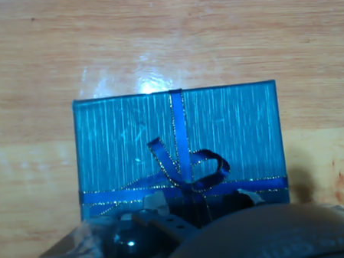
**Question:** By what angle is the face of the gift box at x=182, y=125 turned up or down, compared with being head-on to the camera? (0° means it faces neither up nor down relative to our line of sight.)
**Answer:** up by 4°

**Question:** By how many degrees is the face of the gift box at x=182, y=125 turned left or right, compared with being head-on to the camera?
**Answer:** right by 3°

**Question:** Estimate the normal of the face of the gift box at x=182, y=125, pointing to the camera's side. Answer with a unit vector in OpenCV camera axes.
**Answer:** [0.02, -0.05, -1.00]

